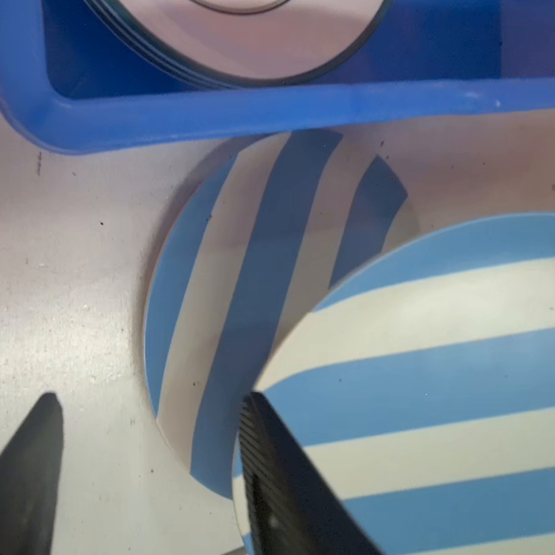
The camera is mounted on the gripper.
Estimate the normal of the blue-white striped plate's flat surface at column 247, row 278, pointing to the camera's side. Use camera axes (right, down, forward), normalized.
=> [0.61, 0.22, -0.76]
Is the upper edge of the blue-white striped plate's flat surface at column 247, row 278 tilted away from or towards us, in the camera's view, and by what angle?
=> 16° towards us.
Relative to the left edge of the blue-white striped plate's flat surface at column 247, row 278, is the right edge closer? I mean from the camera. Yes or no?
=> No.
